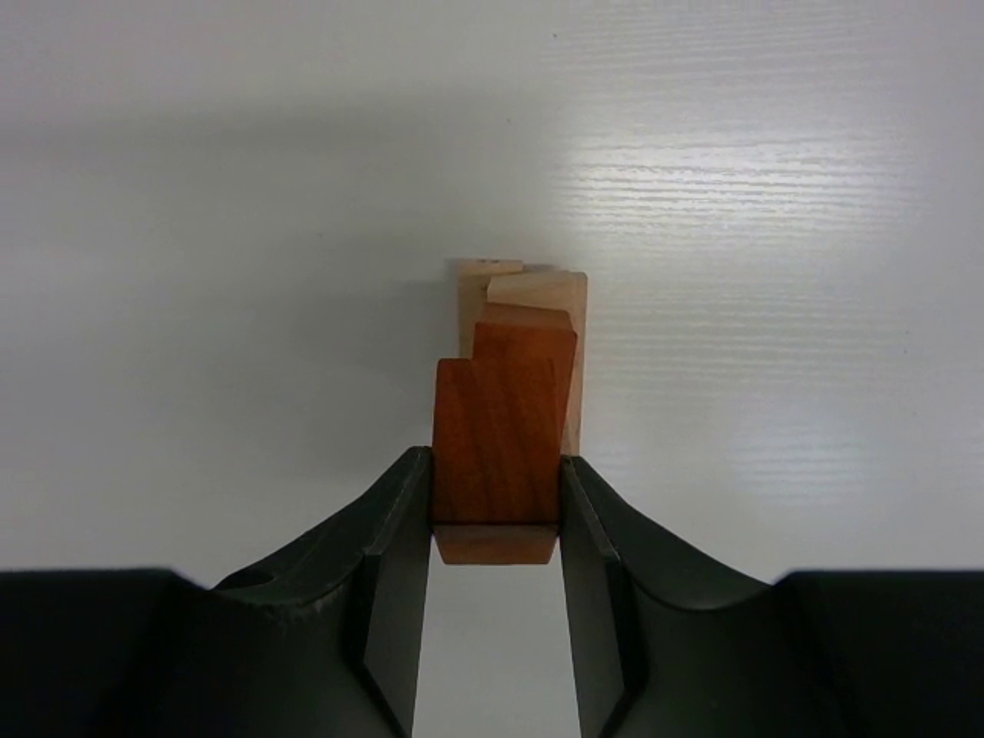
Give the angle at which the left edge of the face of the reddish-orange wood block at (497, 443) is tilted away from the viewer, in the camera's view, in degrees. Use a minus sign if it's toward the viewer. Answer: -1
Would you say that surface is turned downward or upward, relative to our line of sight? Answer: Upward.
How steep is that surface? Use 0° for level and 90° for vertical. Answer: 37°.
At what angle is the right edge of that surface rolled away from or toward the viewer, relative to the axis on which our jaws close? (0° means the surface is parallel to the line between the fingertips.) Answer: Away from the viewer by 1°.
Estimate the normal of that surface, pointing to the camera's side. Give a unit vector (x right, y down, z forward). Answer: x=0.01, y=-0.34, z=-0.94
